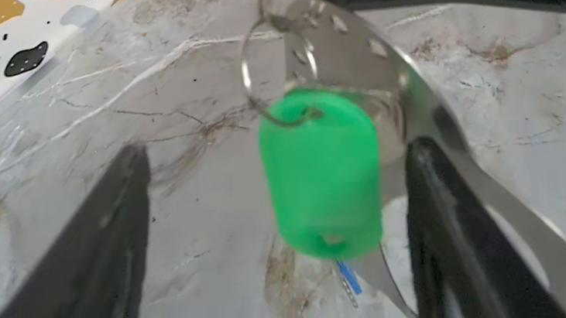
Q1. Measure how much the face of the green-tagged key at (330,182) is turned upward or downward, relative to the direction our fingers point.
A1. up by 13°

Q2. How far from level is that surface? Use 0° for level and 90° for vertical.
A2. 70°

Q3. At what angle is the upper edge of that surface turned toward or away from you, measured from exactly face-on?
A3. toward by 42°

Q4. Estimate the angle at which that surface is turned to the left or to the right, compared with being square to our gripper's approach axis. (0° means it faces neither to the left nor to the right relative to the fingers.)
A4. left by 9°

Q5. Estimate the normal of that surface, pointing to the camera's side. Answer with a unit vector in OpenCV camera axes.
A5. (-0.13, 0.65, -0.75)

